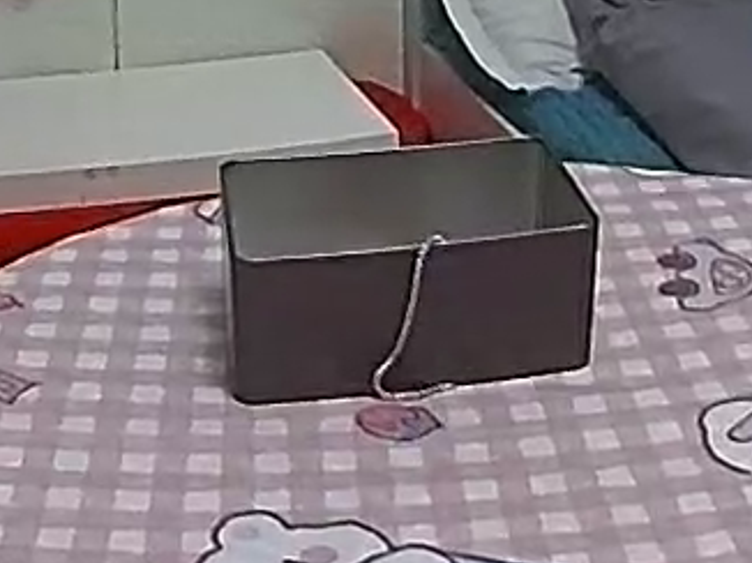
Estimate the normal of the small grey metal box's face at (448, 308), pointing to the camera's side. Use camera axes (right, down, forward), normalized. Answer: x=0.16, y=0.49, z=-0.86
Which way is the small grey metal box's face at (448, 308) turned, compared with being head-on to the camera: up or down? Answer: down
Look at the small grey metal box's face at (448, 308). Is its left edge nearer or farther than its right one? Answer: nearer
